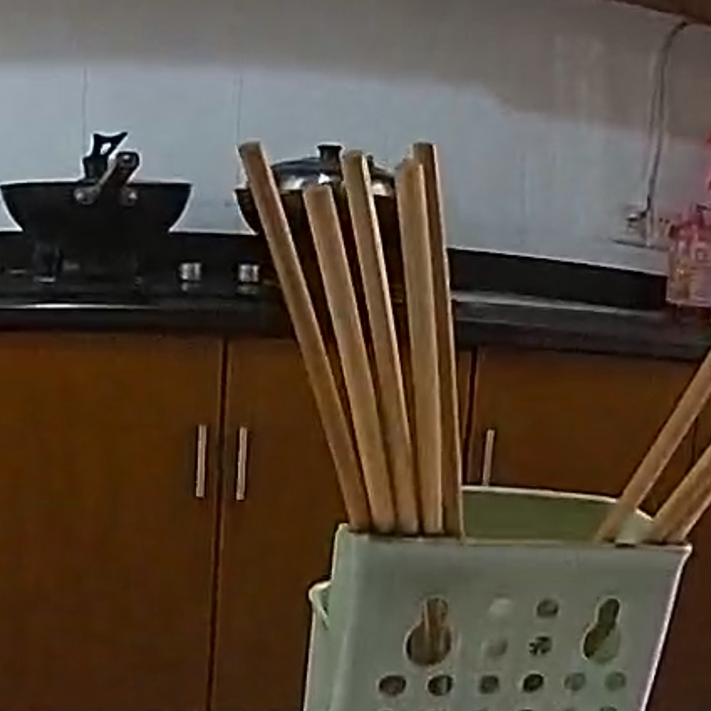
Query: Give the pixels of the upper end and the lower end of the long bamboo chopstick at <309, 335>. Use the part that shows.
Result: <247, 142> and <364, 530>
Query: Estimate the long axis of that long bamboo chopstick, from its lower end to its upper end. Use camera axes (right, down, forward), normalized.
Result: (-0.24, -0.90, -0.37)
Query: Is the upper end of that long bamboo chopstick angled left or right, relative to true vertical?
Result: Left
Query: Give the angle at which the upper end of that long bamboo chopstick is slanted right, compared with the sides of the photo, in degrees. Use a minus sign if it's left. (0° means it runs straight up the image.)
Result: -17
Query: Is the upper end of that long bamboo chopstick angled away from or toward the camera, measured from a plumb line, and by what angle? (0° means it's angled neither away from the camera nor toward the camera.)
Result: 16° toward
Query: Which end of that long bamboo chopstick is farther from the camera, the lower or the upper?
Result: Lower
